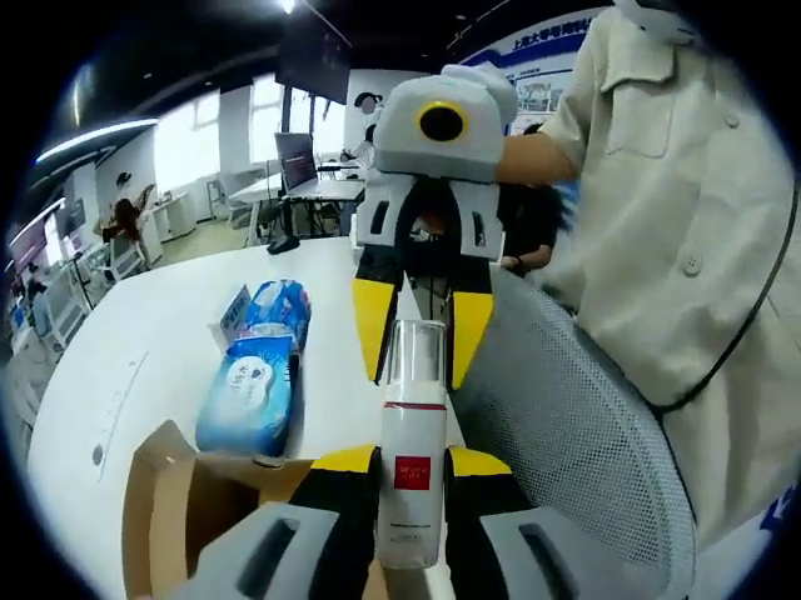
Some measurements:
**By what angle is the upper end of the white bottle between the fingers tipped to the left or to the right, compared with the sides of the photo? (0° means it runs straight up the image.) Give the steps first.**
Ends: upper (x=421, y=321); lower (x=405, y=569)
Result: To the right by 3 degrees

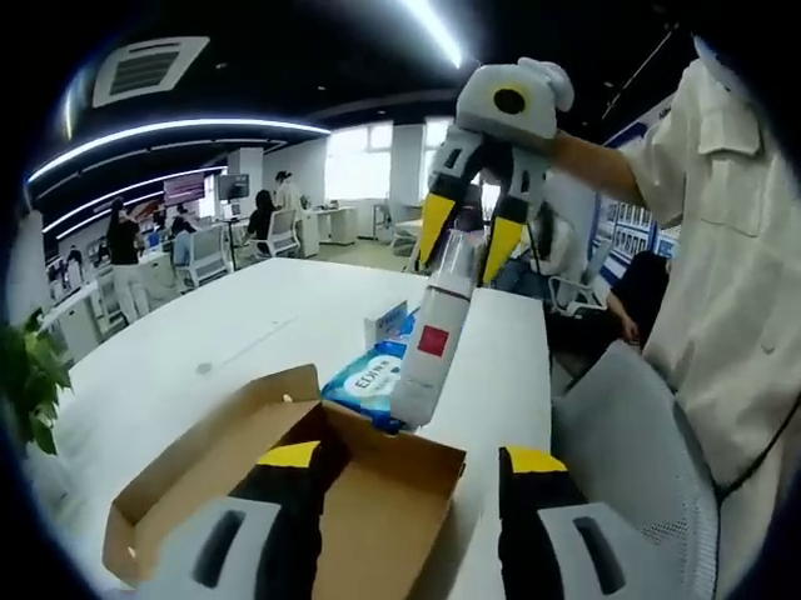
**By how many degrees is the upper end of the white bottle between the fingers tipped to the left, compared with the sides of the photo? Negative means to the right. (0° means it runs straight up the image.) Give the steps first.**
Ends: upper (x=467, y=233); lower (x=407, y=425)
Result: -18

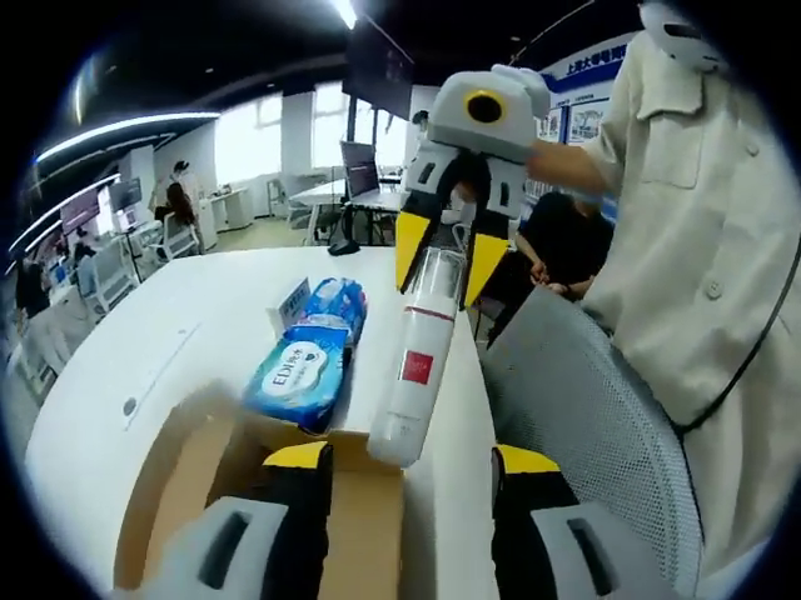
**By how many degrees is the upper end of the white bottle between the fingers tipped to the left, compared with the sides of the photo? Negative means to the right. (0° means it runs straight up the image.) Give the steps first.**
Ends: upper (x=443, y=249); lower (x=396, y=465)
Result: -12

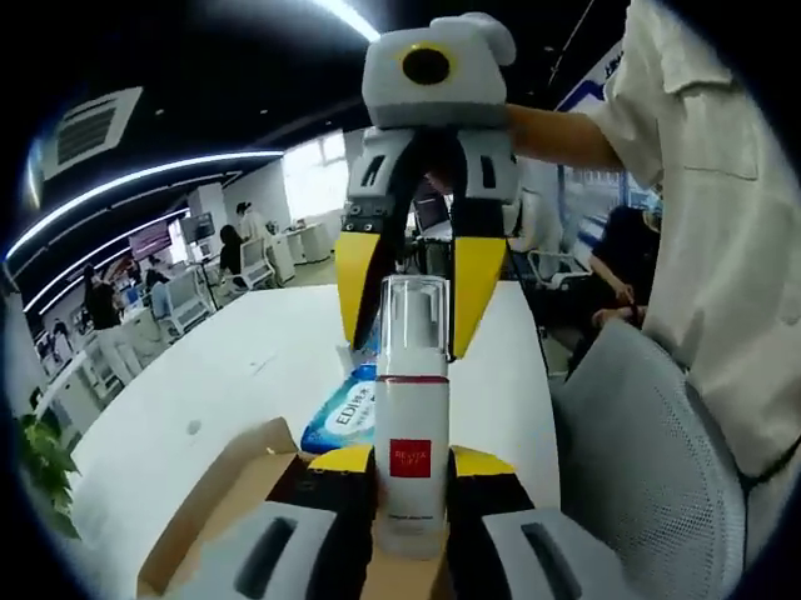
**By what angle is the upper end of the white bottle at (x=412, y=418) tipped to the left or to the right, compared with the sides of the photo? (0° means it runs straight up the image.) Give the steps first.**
Ends: upper (x=414, y=276); lower (x=410, y=558)
Result: To the right by 1 degree

